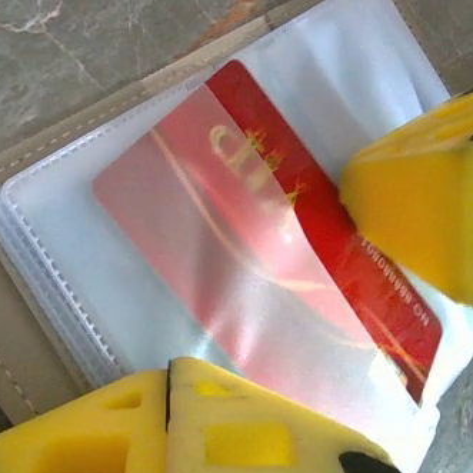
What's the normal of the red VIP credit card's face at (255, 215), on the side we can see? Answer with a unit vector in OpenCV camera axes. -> (0.56, -0.21, -0.80)
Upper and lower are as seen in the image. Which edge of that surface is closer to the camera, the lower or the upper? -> lower
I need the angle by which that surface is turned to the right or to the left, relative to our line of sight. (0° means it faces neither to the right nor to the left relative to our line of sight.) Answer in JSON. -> {"direction": "right", "degrees": 37}
